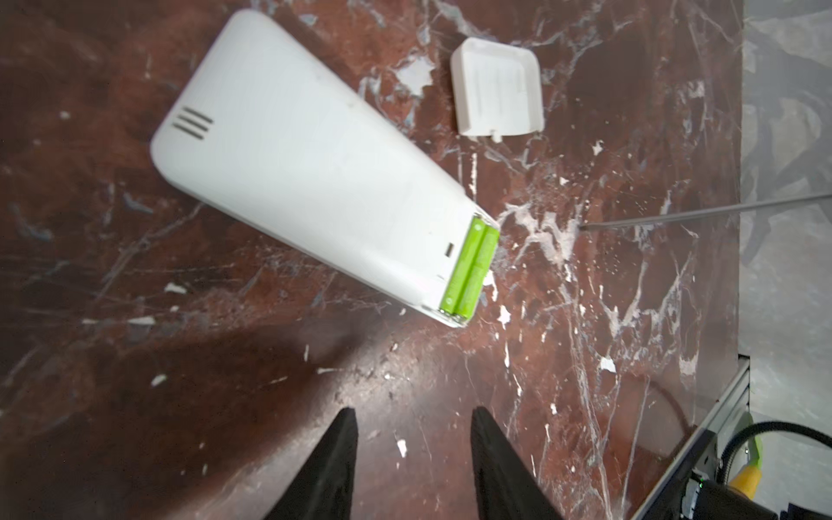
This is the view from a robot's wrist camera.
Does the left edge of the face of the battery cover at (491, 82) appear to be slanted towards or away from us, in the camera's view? Towards.
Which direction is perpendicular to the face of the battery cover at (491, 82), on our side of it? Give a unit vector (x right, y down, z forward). x=0.57, y=0.18, z=-0.80
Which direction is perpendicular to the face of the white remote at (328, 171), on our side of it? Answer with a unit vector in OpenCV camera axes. x=0.55, y=0.03, z=-0.84
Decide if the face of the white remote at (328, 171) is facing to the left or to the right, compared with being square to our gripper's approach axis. Right.
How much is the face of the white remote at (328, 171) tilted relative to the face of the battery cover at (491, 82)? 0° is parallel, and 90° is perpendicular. 9°.
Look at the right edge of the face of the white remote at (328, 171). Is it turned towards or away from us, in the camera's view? Away.
